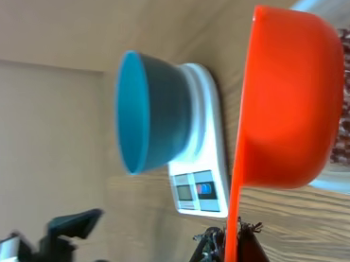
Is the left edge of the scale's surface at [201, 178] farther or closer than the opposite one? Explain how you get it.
Normal (right, down, forward): (-0.91, 0.11, -0.40)
Result: farther

